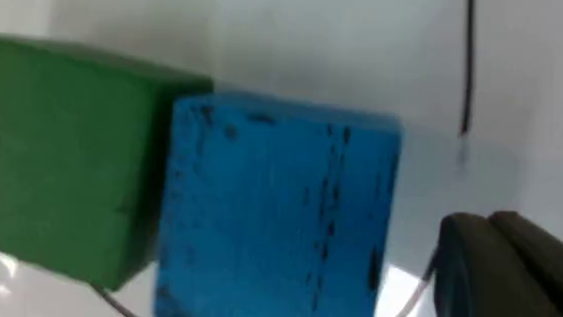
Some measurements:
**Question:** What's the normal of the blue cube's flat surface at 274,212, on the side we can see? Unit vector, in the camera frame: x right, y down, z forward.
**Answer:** [-0.16, 0.20, -0.97]

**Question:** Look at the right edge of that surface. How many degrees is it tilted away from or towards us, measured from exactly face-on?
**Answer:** 10° towards us

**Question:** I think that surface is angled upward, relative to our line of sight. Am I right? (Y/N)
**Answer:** N

